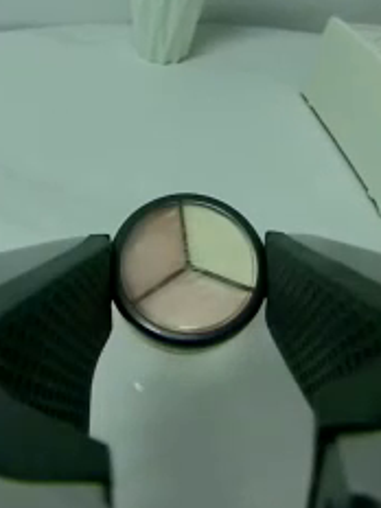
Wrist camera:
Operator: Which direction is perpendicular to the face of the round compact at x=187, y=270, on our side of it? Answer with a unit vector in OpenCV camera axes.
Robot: (0.04, -0.31, -0.95)
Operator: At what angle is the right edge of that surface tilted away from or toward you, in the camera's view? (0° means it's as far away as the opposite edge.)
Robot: away by 2°
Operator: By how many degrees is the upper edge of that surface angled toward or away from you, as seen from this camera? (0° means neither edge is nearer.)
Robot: away by 16°
